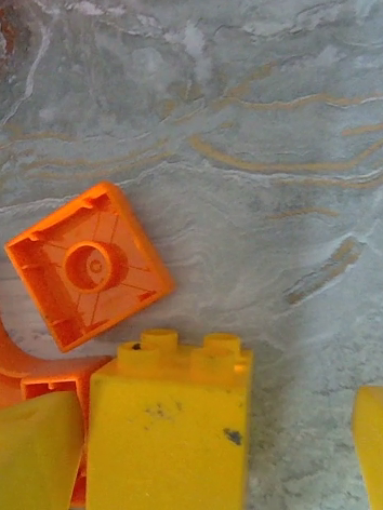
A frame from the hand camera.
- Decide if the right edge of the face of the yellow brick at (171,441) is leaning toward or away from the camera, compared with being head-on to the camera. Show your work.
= Normal (right, down, forward): x=-0.20, y=0.01, z=-0.98
Result: Toward.
